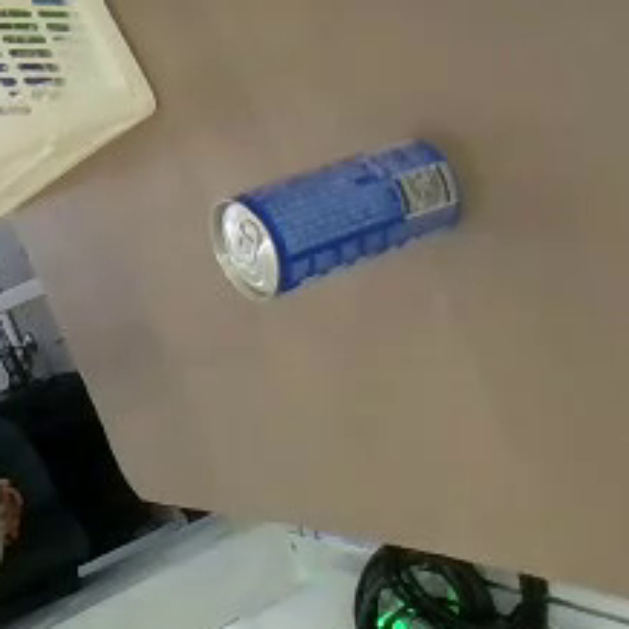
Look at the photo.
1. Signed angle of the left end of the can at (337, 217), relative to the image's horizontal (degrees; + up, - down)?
-20
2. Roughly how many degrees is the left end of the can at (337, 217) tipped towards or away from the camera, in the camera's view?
towards by 36°
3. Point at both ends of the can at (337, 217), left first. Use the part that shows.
(219, 262) and (455, 176)
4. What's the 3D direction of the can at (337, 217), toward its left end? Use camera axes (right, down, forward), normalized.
[-0.78, 0.34, -0.53]
